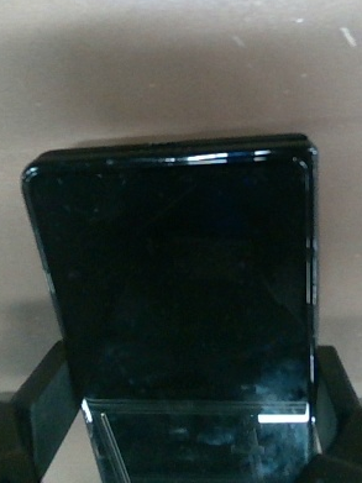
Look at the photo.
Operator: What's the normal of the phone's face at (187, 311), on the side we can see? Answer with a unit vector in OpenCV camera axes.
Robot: x=-0.15, y=0.45, z=-0.88
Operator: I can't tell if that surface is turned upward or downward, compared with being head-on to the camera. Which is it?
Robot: down
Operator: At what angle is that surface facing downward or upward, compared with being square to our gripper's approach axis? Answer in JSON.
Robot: {"direction": "down", "degrees": 14}
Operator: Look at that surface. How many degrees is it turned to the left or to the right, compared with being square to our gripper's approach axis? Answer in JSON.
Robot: {"direction": "left", "degrees": 4}
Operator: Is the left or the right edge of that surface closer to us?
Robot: right
